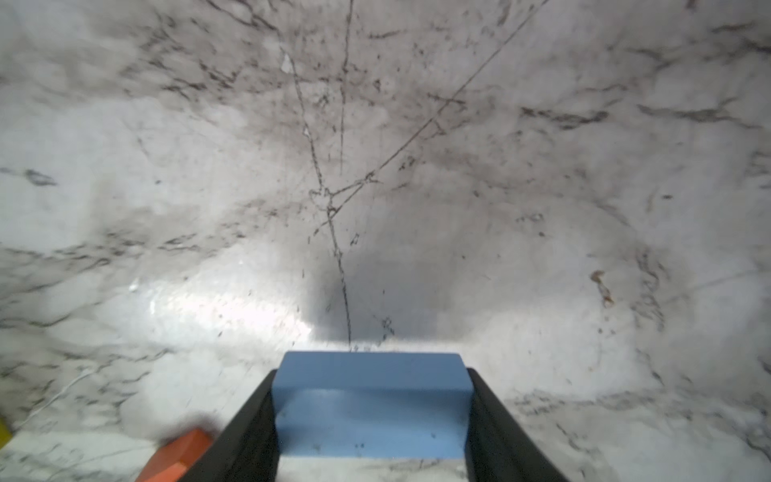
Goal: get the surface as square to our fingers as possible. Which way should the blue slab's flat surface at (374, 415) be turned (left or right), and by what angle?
turn it 1 degree left
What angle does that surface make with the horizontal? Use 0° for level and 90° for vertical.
1 degree
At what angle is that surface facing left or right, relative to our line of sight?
2 degrees right
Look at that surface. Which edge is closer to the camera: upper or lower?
the upper edge
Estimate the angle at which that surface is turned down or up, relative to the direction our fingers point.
9 degrees up
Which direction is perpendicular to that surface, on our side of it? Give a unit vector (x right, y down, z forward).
x=0.06, y=0.33, z=-0.94
